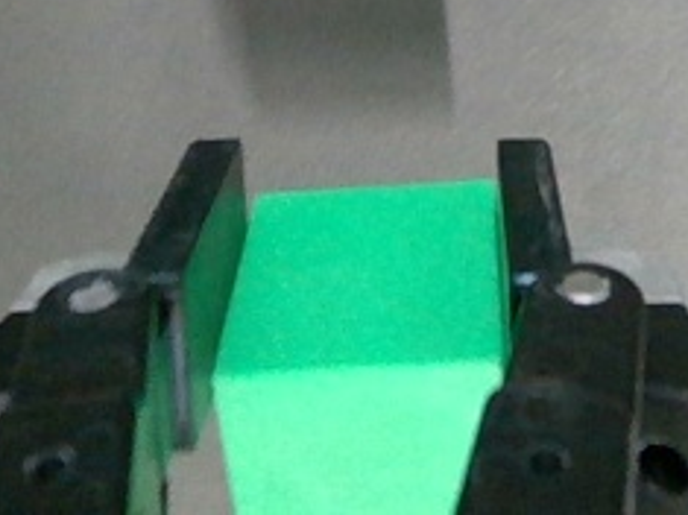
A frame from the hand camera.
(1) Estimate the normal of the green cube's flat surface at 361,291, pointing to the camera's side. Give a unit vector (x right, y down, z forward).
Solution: [-0.12, -0.69, -0.72]
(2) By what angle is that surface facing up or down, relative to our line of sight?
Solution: 42 degrees up
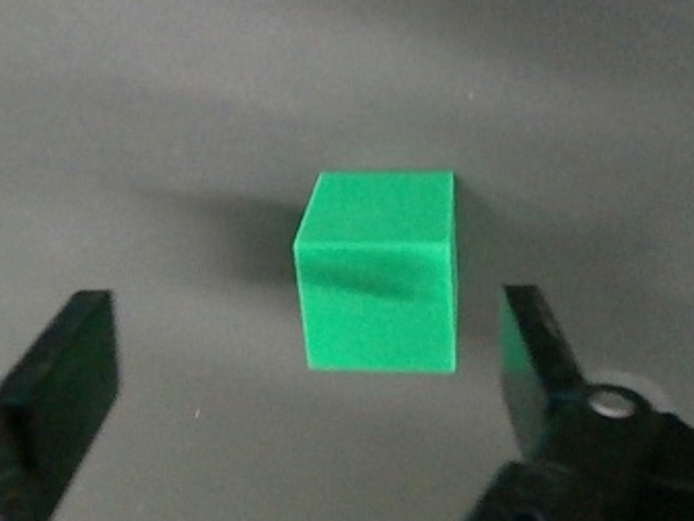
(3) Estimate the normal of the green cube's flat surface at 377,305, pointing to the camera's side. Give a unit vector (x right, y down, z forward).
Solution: [-0.13, 0.54, -0.83]
